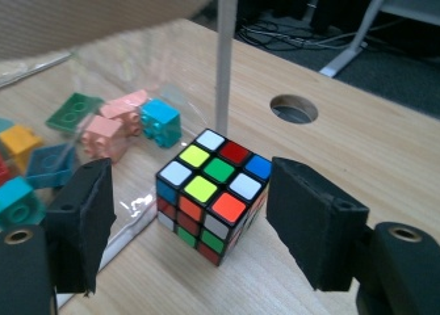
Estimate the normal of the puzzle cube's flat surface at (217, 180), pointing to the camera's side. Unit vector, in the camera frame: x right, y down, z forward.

(0.13, -0.65, -0.75)

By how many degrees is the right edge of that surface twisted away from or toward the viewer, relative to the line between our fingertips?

1° toward the viewer

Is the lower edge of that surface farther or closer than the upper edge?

closer

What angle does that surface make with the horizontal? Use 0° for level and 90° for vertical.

1°

